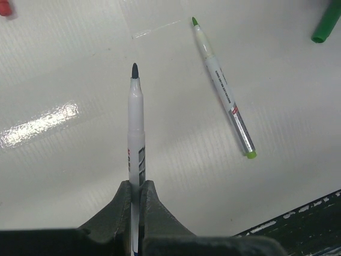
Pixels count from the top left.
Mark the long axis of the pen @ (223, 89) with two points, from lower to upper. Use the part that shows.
(252, 158) and (192, 17)
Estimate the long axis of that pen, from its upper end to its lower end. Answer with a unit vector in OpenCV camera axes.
x=0.44, y=0.88, z=0.17
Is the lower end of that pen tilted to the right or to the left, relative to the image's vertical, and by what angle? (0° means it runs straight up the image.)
23° right
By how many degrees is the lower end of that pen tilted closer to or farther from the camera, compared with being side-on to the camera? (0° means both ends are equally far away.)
8° farther
